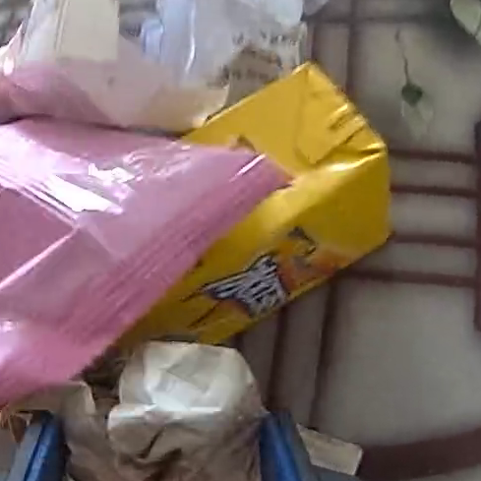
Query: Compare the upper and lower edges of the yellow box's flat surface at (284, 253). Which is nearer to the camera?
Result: upper
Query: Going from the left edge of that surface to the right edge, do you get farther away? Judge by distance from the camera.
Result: yes
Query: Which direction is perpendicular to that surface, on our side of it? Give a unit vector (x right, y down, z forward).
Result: x=0.49, y=0.74, z=-0.46
